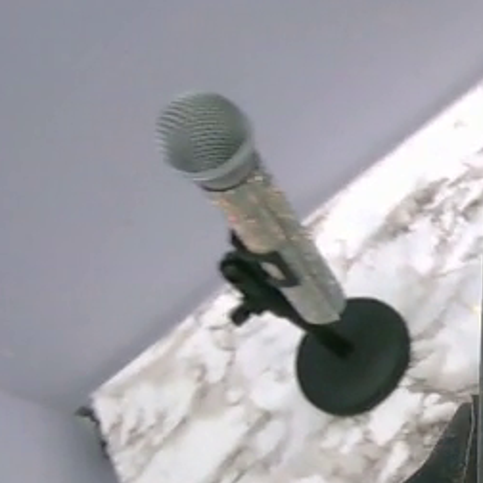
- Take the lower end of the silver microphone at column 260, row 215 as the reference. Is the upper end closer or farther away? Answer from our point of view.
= closer
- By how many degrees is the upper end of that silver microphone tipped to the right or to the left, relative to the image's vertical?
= to the left by 35 degrees
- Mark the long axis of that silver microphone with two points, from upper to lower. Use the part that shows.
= column 177, row 98 and column 335, row 321
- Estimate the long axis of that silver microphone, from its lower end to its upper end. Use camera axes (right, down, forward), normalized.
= x=-0.39, y=-0.52, z=-0.76
